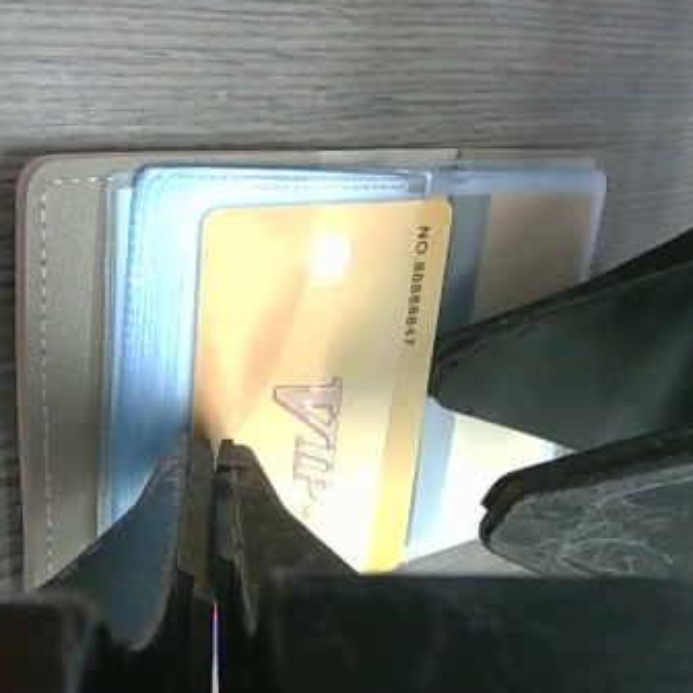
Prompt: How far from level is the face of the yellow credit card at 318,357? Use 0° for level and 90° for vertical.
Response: 5 deg

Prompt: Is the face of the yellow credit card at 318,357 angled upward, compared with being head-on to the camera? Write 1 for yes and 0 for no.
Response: 0

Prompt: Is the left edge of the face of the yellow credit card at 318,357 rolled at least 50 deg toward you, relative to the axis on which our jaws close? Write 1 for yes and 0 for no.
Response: 0

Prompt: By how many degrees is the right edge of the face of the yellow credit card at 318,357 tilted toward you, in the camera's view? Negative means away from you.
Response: -36

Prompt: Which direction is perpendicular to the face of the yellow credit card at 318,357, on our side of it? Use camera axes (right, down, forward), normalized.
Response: x=0.59, y=0.30, z=-0.75

